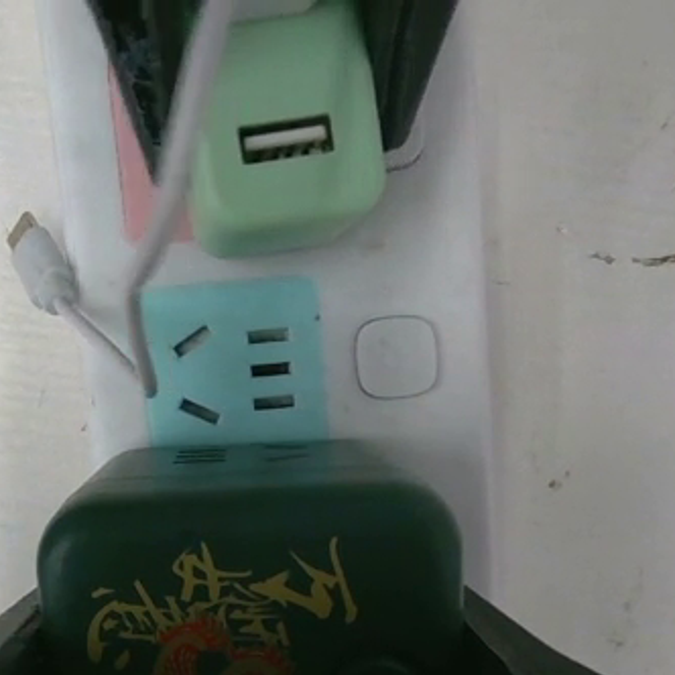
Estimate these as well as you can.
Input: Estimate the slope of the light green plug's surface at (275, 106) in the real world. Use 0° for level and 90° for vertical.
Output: 10 degrees
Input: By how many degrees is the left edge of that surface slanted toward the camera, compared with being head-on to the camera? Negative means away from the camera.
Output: 5
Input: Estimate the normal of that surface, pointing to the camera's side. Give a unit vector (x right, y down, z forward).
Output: [0.16, 0.17, -0.97]
